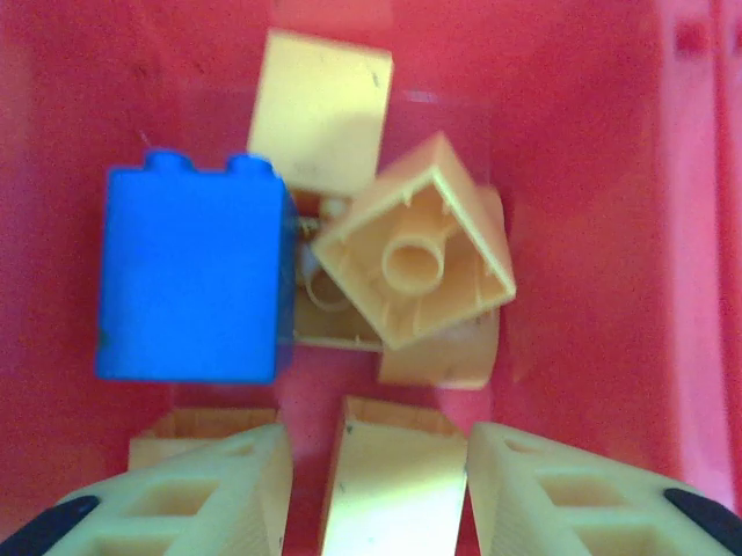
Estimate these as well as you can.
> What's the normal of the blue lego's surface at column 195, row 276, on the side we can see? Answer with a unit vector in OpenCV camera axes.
(0.11, -0.07, -0.99)
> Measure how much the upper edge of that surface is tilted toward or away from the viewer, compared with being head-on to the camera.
5 degrees away
